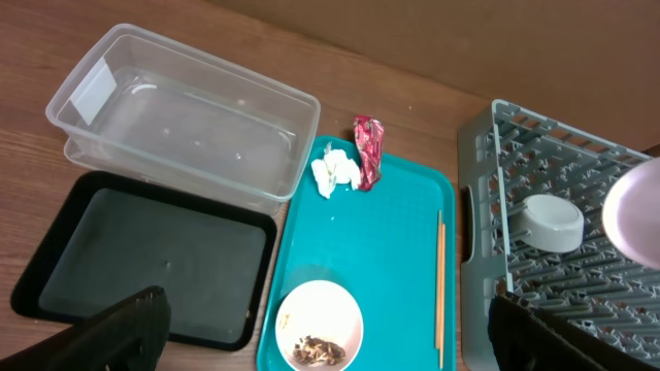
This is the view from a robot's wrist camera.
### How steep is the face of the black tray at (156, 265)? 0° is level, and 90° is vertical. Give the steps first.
Normal (right, down, forward): (0.30, -0.38, -0.87)
Up: (0.30, -0.39, -0.87)
Result: 1°

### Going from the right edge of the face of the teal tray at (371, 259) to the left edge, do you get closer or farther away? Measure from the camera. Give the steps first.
Normal (right, down, forward): (0.30, -0.38, -0.87)
Result: closer

